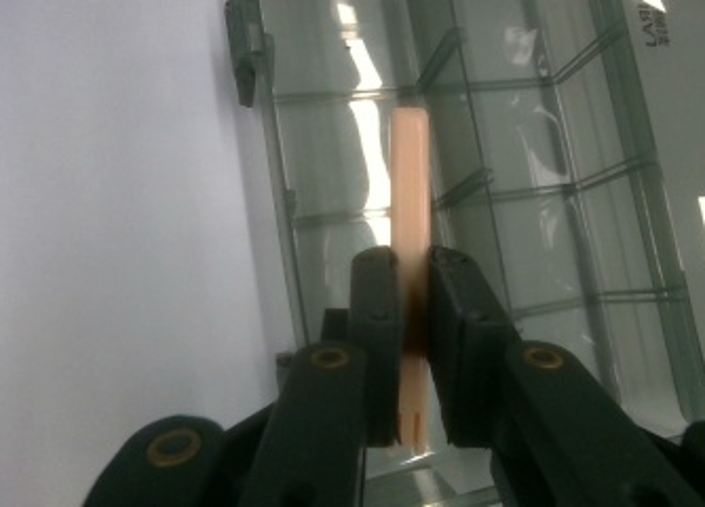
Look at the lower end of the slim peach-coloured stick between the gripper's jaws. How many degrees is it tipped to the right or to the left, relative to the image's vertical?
1° right

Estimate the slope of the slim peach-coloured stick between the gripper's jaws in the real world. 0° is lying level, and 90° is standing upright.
12°

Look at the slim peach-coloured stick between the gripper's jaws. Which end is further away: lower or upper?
Lower

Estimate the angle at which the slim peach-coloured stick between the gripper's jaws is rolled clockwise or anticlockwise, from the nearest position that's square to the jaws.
2° anticlockwise

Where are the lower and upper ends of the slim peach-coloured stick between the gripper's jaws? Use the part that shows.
[415, 453] and [410, 108]

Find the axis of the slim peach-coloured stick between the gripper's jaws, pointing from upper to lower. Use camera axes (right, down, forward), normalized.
[0.03, 0.99, 0.11]

